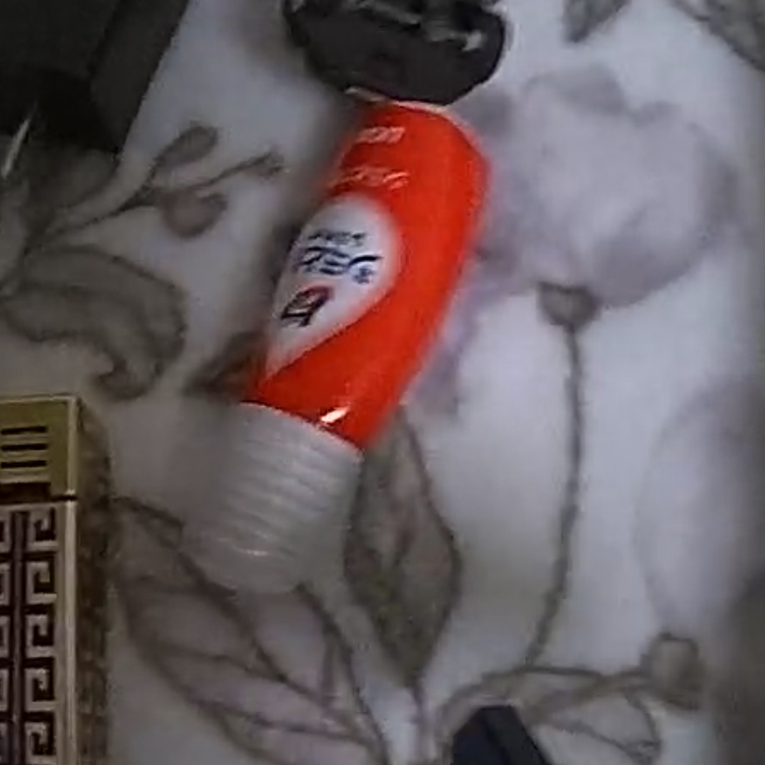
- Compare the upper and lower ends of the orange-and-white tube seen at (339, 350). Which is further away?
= The upper end.
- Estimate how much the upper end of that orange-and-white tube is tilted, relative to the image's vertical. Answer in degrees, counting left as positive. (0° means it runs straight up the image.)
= -22
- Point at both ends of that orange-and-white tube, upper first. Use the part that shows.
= (433, 107) and (239, 591)
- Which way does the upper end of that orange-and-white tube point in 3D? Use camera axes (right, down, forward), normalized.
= x=0.36, y=-0.91, z=0.21
